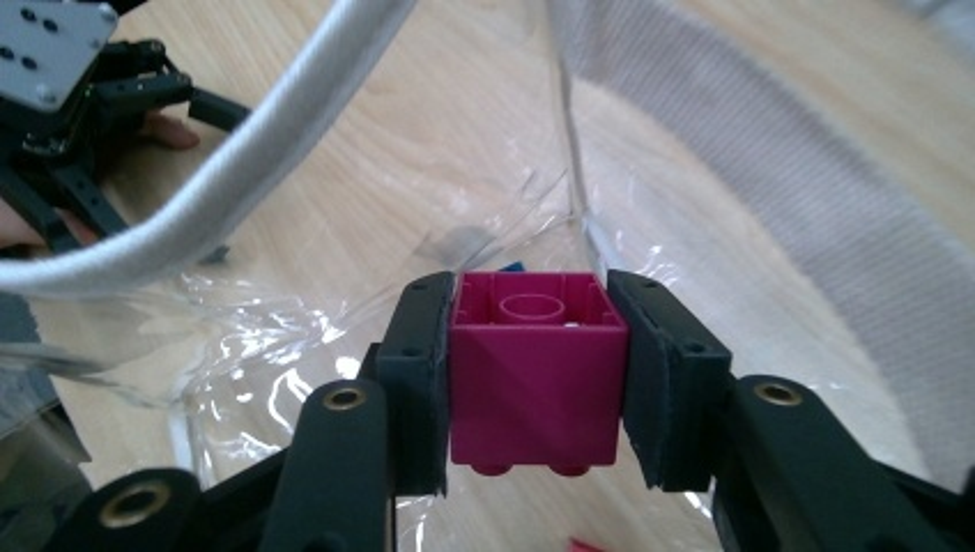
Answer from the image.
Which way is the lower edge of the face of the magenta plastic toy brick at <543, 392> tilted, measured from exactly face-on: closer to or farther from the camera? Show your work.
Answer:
Normal (right, down, forward): x=-0.01, y=0.26, z=-0.97
Result: farther from the camera
